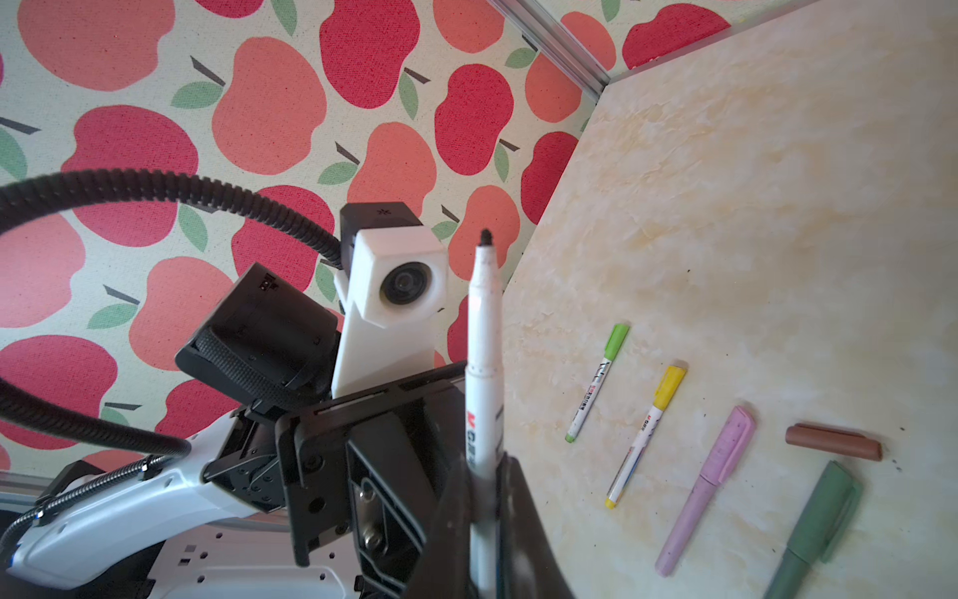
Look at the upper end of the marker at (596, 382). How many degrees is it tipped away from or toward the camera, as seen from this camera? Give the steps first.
Ends: upper (624, 323); lower (568, 442)
Axis, lower to upper (right, down, forward): [0.44, -0.90, -0.06]
Result: Toward the camera by 6°.

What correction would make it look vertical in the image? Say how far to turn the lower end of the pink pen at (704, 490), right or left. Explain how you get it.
Ends: lower (658, 573); upper (748, 410)
Result: Turn it right by 29°.

